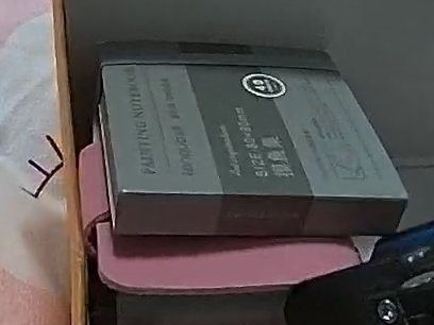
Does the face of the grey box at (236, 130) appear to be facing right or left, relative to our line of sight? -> Right
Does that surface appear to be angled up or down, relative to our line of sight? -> Up
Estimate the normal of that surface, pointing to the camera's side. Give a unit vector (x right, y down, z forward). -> x=0.15, y=-0.79, z=-0.60
